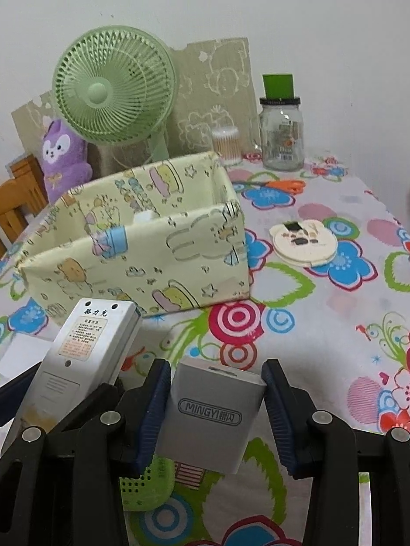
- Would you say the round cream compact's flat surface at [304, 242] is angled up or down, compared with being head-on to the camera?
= up
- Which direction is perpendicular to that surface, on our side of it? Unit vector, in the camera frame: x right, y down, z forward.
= [-0.19, -0.74, -0.65]
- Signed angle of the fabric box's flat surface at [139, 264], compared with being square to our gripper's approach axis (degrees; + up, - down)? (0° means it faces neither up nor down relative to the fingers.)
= -30
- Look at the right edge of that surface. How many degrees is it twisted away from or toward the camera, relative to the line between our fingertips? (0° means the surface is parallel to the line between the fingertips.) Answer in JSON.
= {"direction": "away", "degrees": 8}
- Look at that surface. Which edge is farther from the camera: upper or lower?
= lower
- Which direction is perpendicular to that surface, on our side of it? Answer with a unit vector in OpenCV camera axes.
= [0.11, 0.63, -0.77]
